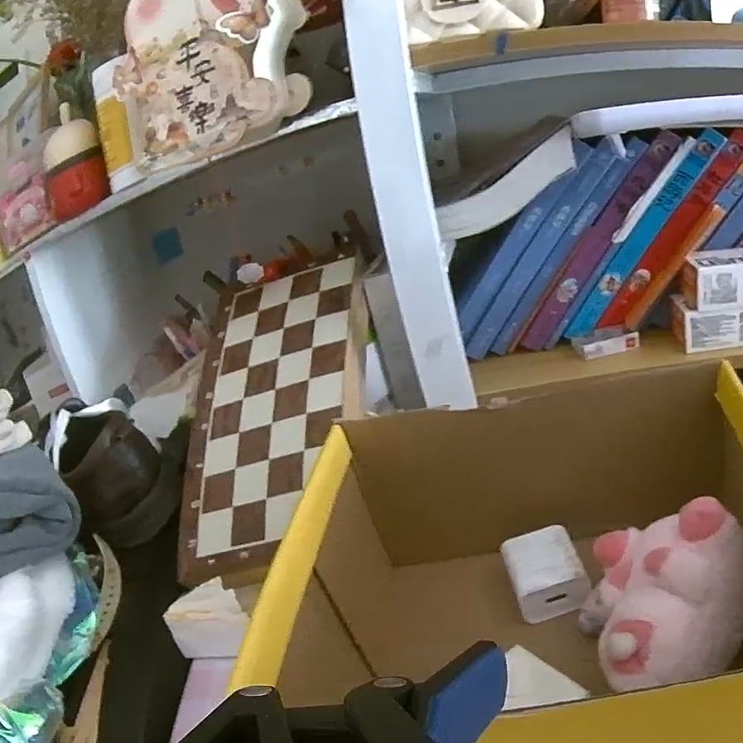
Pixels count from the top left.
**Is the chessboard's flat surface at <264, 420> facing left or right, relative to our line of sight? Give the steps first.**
Normal (right, down, forward): [-0.35, -0.57, -0.74]
Result: Left.

